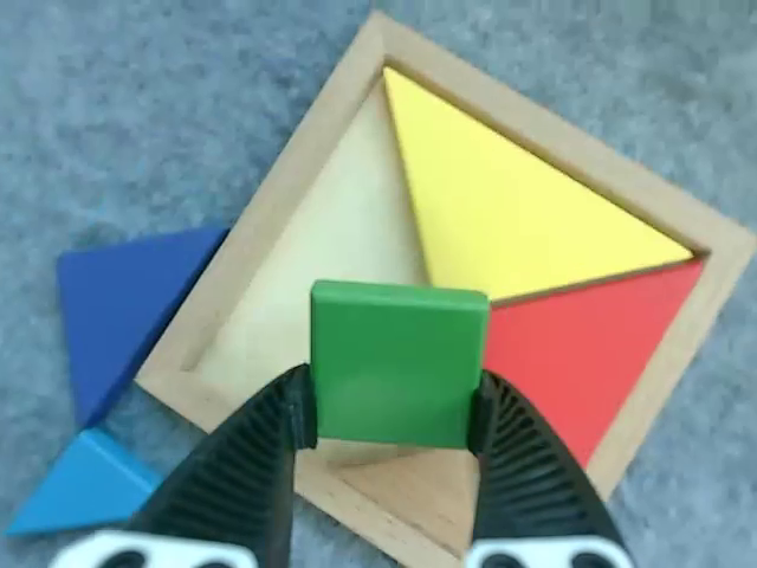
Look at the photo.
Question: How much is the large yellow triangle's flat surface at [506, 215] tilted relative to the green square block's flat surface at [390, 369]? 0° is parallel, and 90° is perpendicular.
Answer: 28 degrees

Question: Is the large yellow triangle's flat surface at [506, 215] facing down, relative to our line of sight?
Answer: Nope

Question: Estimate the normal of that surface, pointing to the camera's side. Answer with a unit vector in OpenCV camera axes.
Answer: x=-0.04, y=-0.11, z=-0.99

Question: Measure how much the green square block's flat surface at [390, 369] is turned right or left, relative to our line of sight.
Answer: Left by 4 degrees

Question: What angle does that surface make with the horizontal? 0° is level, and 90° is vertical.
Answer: 27 degrees

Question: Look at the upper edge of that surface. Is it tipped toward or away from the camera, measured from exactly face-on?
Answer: Toward

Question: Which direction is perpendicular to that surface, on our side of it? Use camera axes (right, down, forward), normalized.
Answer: x=-0.09, y=0.37, z=-0.93

